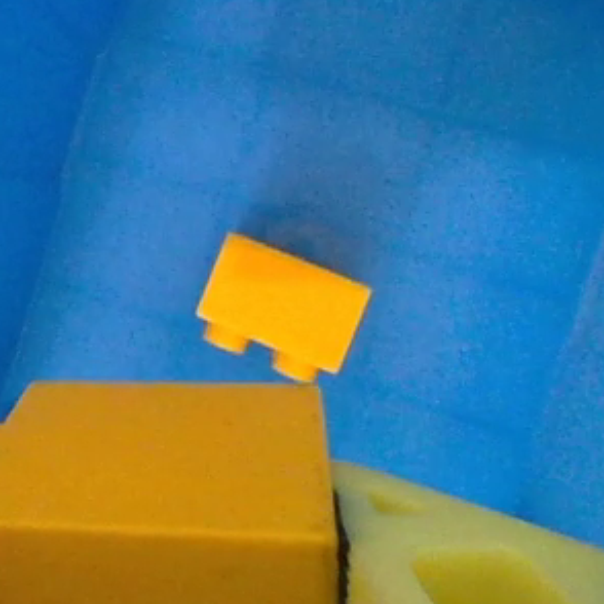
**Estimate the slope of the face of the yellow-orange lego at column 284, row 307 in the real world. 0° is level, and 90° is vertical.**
2°

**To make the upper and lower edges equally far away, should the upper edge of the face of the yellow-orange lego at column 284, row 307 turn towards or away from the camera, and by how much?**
turn it away from the camera by 6°

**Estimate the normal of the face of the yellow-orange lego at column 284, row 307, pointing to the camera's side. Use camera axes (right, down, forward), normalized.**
(-0.01, 0.10, -0.99)

